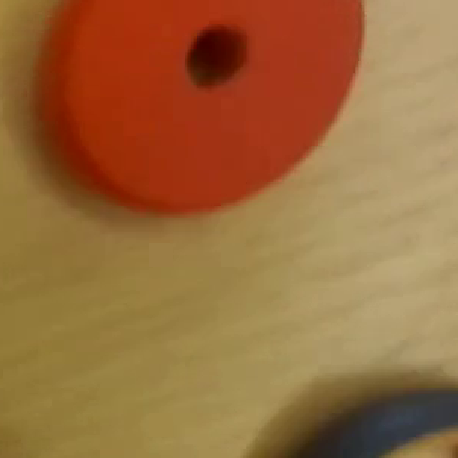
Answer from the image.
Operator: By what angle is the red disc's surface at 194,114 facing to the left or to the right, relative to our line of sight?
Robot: to the right by 22°
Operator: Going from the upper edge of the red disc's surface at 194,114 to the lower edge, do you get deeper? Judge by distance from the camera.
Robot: yes
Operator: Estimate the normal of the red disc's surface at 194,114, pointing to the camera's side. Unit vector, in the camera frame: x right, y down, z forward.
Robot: x=0.39, y=0.24, z=-0.89
